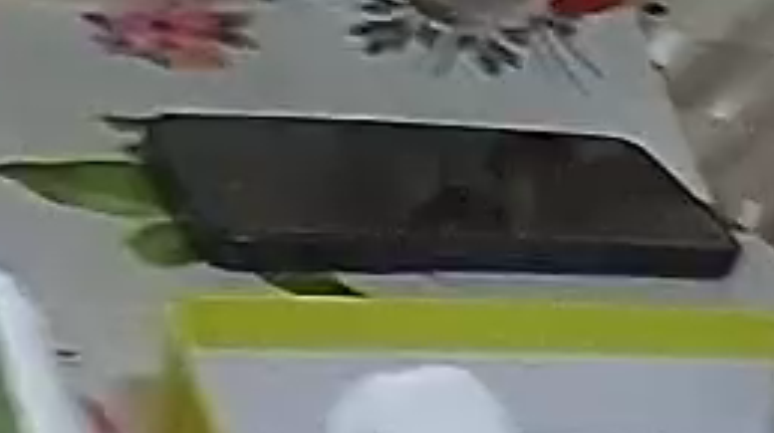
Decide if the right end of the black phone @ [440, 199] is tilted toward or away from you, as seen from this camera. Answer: Away
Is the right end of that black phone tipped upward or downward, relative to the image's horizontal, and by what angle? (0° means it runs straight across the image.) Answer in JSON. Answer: {"direction": "down", "degrees": 3}
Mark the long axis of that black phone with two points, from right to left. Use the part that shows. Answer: [742, 223] and [138, 186]
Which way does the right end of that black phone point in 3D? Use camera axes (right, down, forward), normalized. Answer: x=0.93, y=0.05, z=0.36
